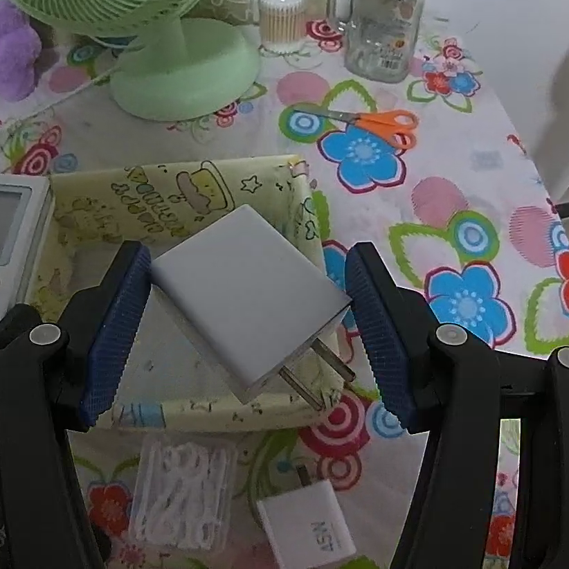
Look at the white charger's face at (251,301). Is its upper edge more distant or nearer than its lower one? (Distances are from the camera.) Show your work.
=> Normal (right, down, forward): [0.07, -0.44, -0.90]
Result: More distant
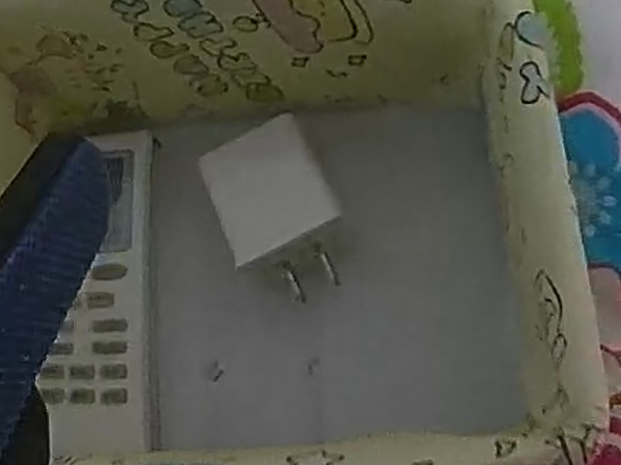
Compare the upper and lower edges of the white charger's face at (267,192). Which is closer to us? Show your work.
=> Normal (right, down, forward): [-0.29, -0.33, -0.90]
Result: Lower
